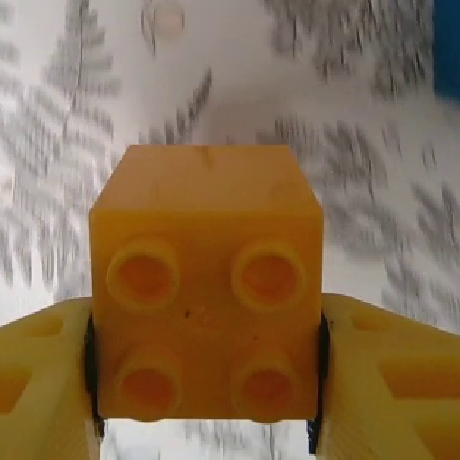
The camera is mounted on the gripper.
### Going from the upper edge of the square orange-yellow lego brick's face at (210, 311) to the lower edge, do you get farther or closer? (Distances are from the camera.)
farther

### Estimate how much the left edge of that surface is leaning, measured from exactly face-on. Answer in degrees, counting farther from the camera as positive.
2

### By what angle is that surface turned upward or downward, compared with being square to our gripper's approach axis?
17° up

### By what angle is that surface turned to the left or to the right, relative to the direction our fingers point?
3° left

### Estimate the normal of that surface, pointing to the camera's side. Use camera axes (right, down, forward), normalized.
[0.00, 0.35, -0.94]

